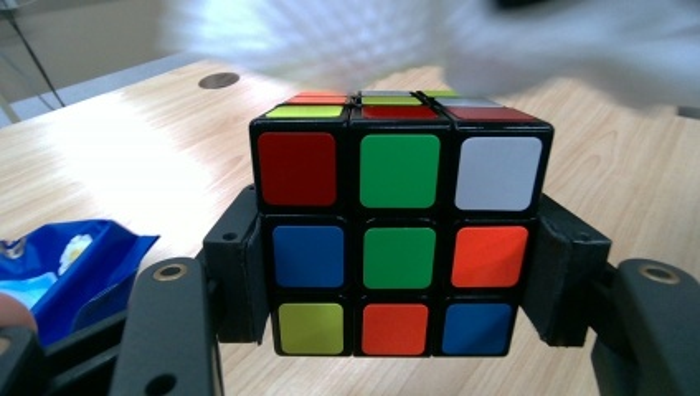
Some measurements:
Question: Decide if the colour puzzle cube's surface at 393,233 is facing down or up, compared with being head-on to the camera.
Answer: down

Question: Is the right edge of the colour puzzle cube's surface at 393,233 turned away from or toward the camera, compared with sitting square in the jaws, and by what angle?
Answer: 3 degrees toward

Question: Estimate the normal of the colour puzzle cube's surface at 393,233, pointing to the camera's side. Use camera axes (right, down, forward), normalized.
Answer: [-0.04, 0.29, -0.96]

